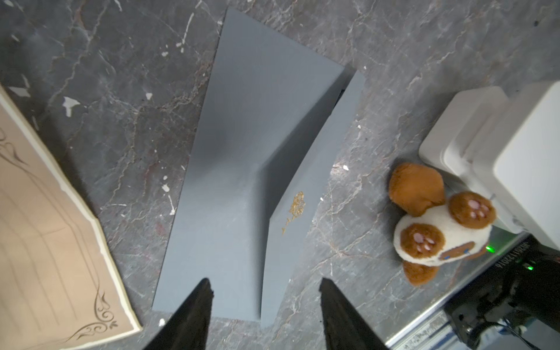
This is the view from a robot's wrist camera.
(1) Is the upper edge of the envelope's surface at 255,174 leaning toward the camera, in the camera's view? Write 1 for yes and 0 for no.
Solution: 1
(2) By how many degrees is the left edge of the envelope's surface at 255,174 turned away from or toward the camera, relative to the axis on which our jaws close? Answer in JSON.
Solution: {"direction": "toward", "degrees": 11}
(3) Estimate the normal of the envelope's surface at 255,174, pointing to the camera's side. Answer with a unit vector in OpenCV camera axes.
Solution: (0.23, 0.26, -0.94)
